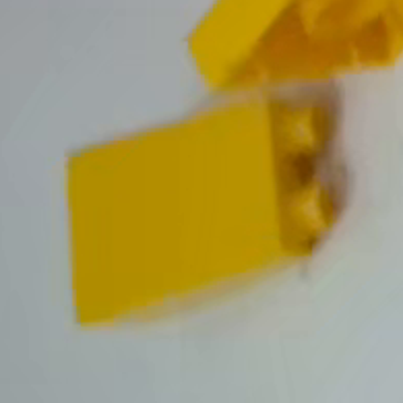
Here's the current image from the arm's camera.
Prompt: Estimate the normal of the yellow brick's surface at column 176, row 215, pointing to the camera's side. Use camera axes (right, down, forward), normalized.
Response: [-0.29, -0.07, -0.96]

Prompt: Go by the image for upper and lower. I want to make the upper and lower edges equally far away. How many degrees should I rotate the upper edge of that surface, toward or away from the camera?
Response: turn it 4 degrees toward the camera

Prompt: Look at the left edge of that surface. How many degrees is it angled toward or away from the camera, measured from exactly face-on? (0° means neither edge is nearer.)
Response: 17 degrees away from the camera

